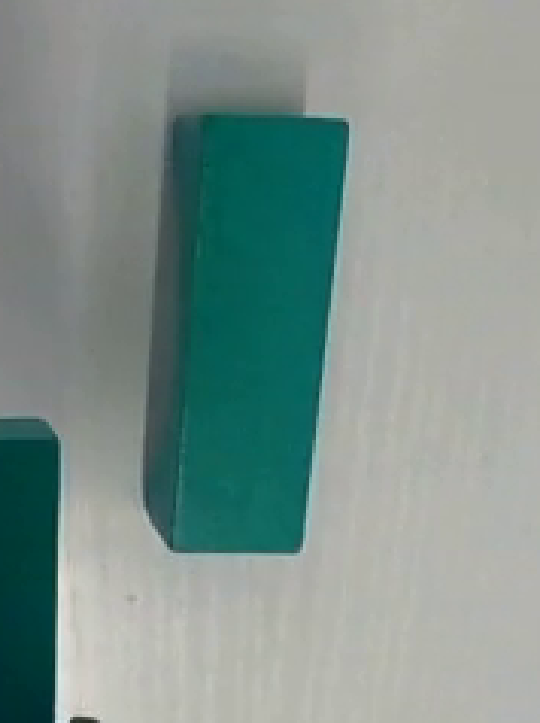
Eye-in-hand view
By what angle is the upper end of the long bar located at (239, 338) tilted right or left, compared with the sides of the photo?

right by 5 deg

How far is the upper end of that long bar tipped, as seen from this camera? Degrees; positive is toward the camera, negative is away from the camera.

6

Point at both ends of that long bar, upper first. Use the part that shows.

(257, 107) and (221, 554)

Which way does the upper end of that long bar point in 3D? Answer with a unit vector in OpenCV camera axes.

[0.07, -0.99, -0.13]

